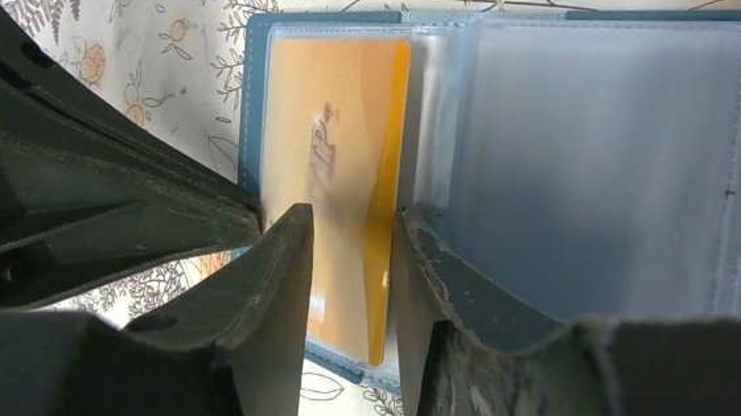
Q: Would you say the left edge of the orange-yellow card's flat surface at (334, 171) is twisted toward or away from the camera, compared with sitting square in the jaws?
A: away
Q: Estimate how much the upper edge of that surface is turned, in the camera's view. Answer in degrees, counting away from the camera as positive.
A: -6
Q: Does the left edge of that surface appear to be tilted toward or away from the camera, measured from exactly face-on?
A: away
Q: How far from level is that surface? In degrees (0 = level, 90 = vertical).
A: 5°
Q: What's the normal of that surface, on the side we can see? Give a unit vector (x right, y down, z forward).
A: x=-0.60, y=0.13, z=-0.79
